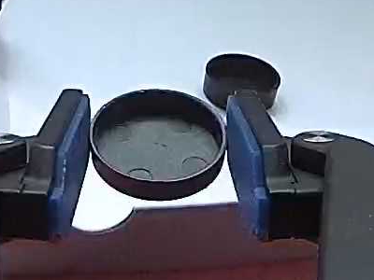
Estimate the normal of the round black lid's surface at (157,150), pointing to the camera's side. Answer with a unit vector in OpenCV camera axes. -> (0.07, -0.69, -0.72)
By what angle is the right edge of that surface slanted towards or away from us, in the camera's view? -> 4° away
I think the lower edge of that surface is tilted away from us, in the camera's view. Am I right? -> No
